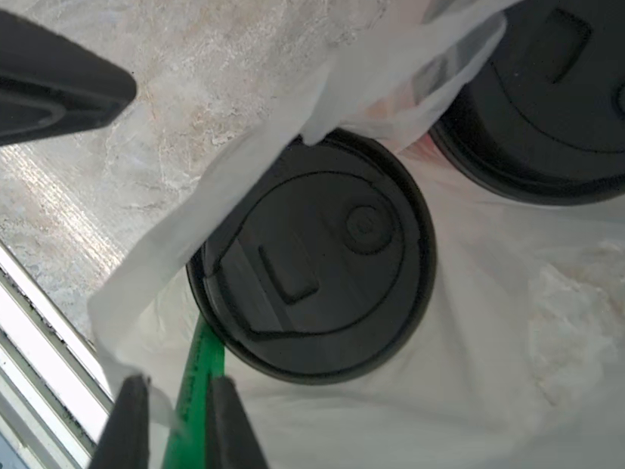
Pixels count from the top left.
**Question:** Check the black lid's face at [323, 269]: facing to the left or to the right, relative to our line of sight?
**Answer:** Right

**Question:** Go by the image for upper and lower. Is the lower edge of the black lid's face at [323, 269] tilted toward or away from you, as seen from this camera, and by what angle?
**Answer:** Away by 12 degrees

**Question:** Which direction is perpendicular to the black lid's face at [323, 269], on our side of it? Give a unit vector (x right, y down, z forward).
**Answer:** x=0.15, y=0.15, z=-0.98

